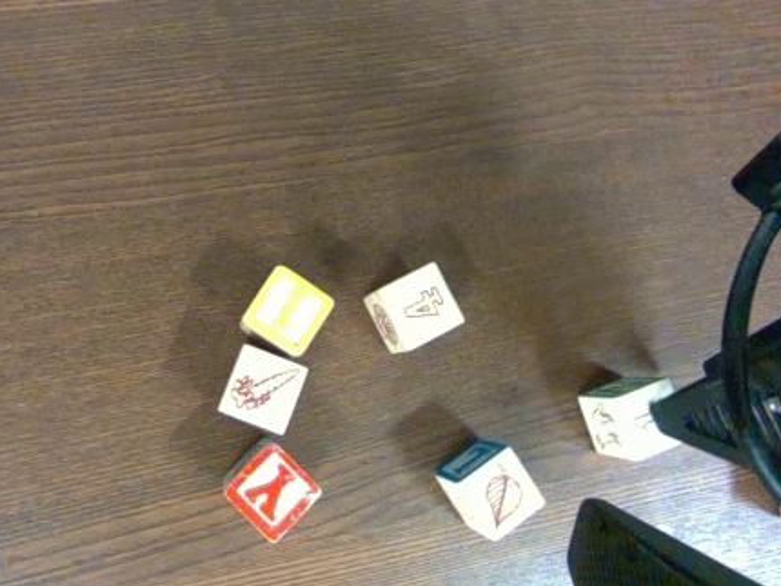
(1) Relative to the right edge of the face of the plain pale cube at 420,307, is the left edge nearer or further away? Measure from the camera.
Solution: Nearer.
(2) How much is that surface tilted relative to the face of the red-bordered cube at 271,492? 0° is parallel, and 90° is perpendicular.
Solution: 1°.
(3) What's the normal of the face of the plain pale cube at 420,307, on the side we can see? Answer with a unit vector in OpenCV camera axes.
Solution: (0.26, -0.12, -0.96)
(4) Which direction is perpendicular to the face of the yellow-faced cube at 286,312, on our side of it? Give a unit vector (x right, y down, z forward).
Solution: (0.28, -0.12, -0.95)
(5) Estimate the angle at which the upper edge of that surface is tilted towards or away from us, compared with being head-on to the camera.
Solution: Away from us by 5°.
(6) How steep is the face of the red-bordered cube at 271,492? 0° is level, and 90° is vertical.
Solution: 1°.
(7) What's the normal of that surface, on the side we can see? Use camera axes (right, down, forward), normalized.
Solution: (0.26, -0.14, -0.95)
